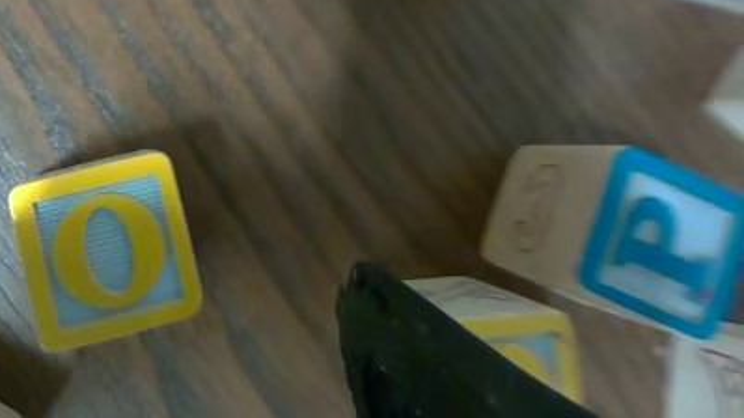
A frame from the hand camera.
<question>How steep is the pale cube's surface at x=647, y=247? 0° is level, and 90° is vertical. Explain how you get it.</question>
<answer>Normal (right, down, forward): [0.39, 0.09, -0.92]
Up: [0.41, 0.09, -0.91]
Result: 1 degree</answer>
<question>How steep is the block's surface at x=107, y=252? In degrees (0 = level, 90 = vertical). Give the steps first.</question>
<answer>Normal (right, down, forward): [0.42, 0.08, -0.90]
Up: [0.41, 0.09, -0.91]
Result: 1 degree</answer>
